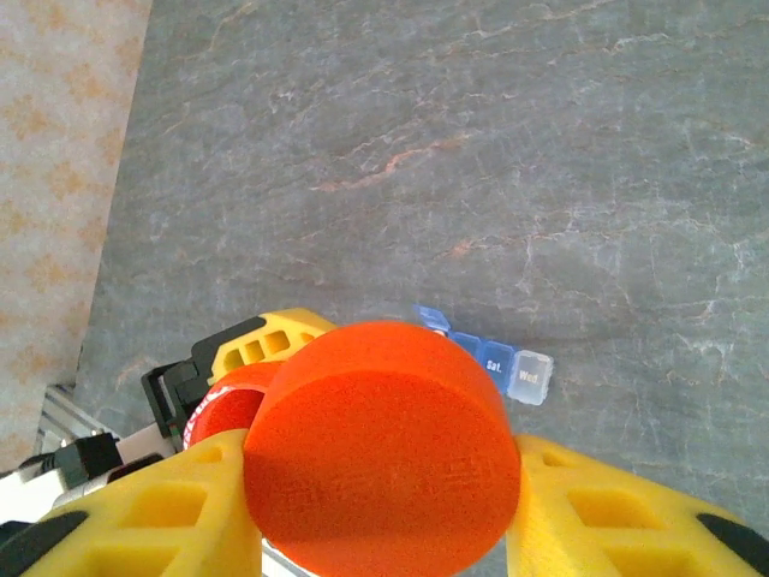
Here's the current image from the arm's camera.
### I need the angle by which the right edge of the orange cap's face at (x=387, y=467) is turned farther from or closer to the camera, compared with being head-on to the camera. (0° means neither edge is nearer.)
Closer to the camera by 2°

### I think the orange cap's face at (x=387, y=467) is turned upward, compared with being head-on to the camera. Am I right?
No

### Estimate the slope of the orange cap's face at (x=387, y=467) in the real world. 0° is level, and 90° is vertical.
32°

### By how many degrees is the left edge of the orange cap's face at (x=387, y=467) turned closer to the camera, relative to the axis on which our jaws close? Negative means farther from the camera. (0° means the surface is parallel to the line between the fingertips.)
-2

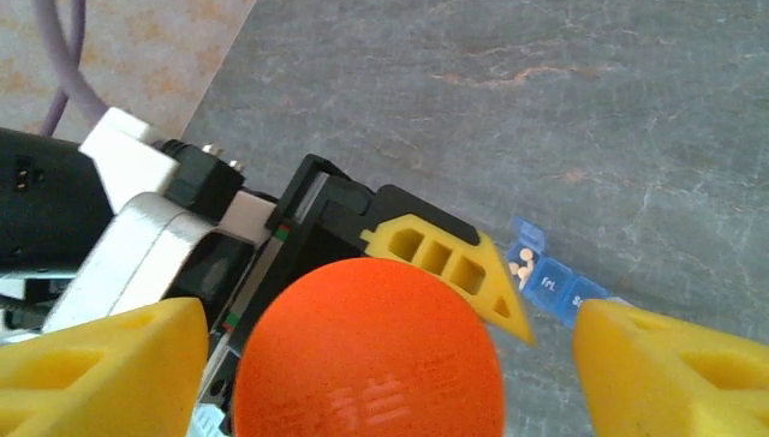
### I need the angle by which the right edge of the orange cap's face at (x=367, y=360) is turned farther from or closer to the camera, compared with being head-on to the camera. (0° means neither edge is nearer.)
Closer to the camera by 7°

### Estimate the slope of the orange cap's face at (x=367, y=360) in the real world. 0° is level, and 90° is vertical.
27°

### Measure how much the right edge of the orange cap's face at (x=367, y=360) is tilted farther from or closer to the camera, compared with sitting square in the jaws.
Closer to the camera by 4°

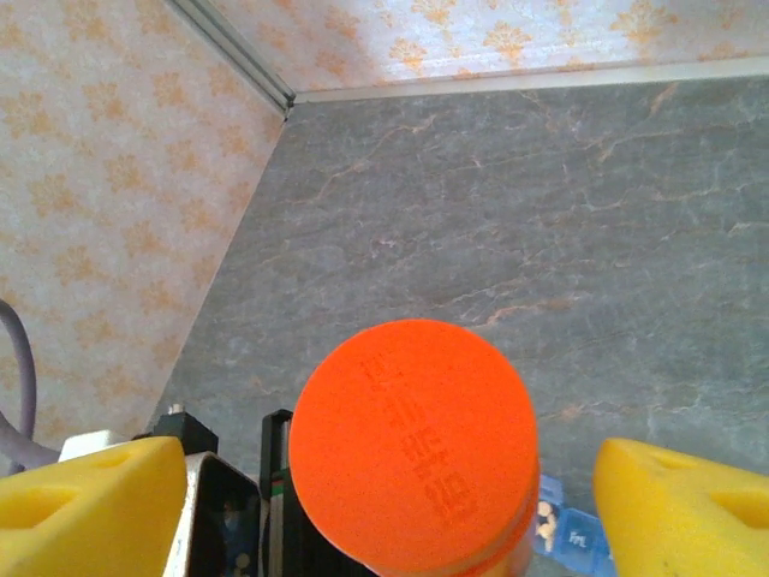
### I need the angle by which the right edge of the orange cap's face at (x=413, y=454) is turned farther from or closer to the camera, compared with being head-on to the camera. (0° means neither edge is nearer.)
Closer to the camera by 7°

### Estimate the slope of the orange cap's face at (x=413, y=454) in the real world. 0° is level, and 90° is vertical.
23°

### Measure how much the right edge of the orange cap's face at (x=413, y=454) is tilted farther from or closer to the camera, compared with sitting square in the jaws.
Closer to the camera by 9°

